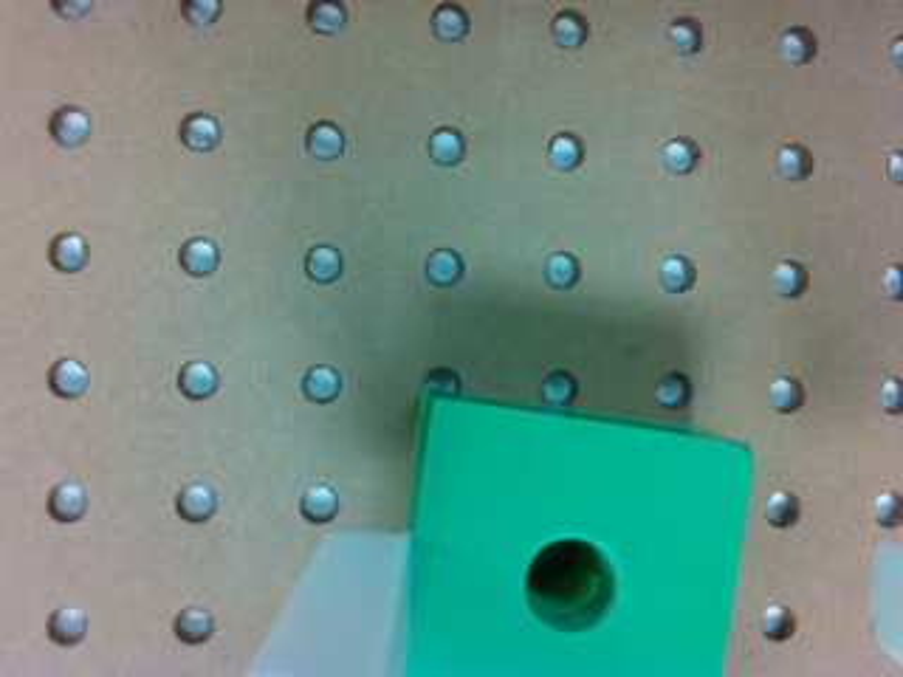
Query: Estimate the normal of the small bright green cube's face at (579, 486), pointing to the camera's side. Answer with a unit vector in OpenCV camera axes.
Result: (0.12, 0.03, -0.99)
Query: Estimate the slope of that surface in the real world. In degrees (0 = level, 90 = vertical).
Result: 2 deg
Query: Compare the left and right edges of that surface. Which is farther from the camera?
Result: right
